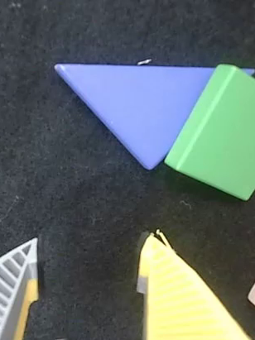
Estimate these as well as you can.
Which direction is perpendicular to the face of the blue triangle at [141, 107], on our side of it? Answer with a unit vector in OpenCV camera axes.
[0.17, 0.15, -0.97]

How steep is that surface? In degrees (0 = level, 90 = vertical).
1 deg.

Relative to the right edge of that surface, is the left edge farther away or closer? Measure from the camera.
Closer.

